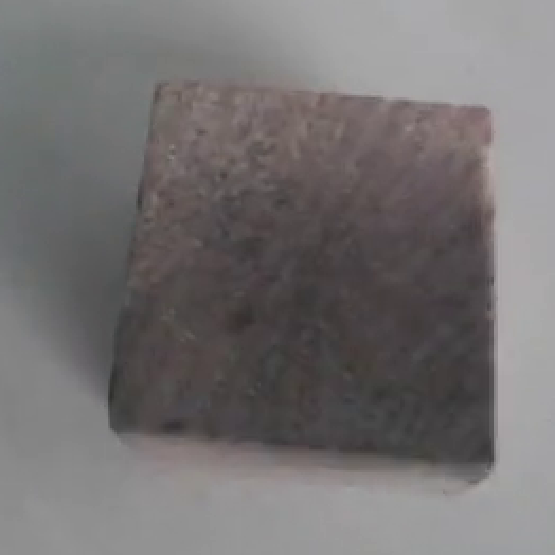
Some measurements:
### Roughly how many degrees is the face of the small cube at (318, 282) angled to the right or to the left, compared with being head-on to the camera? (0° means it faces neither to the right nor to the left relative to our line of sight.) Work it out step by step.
Normal (right, down, forward): (-0.05, -0.25, -0.97)
Result: 1° to the left

